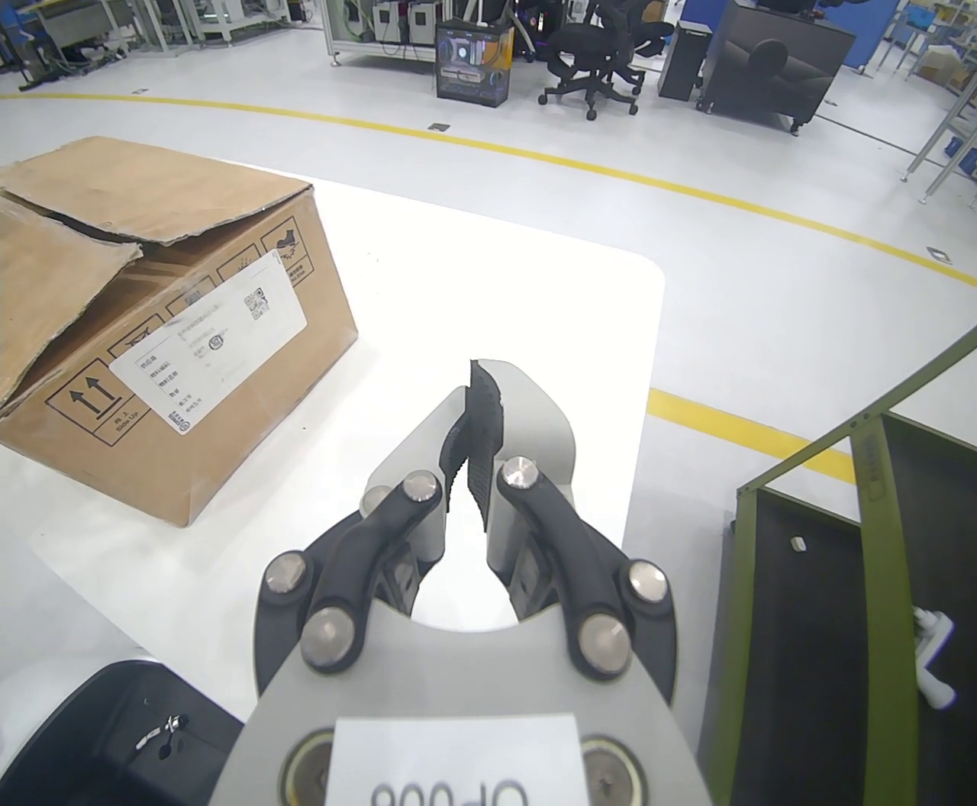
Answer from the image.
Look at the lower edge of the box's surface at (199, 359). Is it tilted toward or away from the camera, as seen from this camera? Away from the camera
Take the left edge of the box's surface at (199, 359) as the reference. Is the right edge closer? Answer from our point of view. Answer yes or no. No
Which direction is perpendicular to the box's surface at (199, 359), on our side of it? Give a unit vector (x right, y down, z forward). (0.90, 0.38, -0.20)
